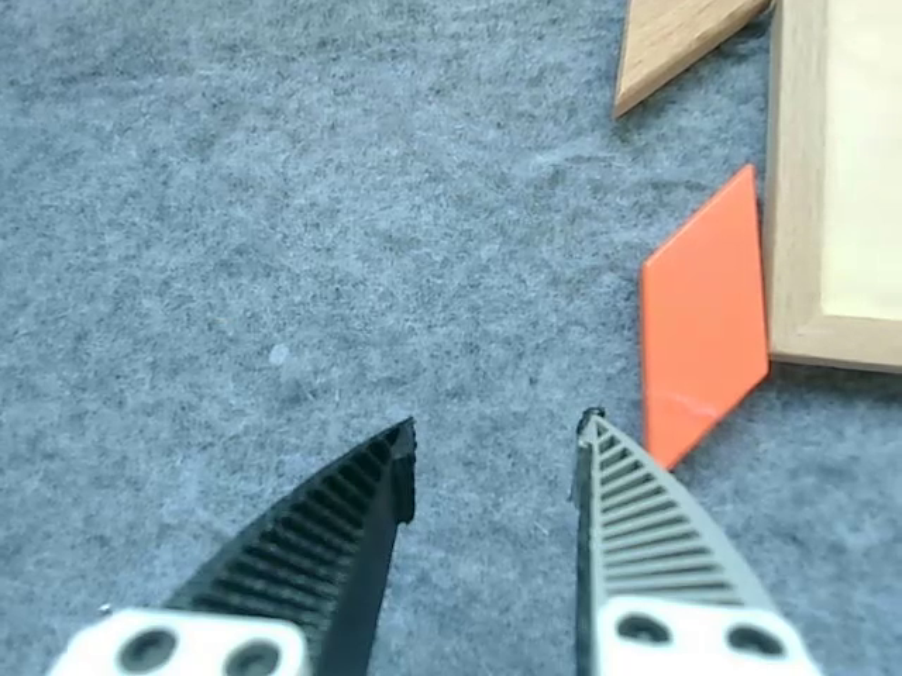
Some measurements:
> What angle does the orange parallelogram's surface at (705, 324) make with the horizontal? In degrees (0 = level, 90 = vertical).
1°.
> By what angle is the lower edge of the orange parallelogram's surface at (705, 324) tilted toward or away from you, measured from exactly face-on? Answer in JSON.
{"direction": "toward", "degrees": 14}
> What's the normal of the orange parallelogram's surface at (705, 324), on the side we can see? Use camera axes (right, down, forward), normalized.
[-0.18, -0.21, -0.96]
